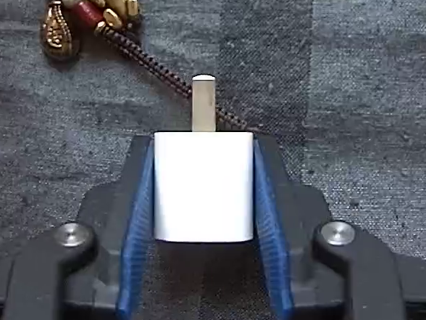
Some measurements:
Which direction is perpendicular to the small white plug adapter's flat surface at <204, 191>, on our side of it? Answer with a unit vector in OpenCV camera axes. [0.01, 0.02, -1.00]
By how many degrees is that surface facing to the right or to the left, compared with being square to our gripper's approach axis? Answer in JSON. {"direction": "none", "degrees": 0}
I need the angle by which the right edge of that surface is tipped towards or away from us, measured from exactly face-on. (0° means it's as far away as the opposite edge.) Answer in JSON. {"direction": "none", "degrees": 0}
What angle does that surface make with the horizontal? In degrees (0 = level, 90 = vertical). 9°
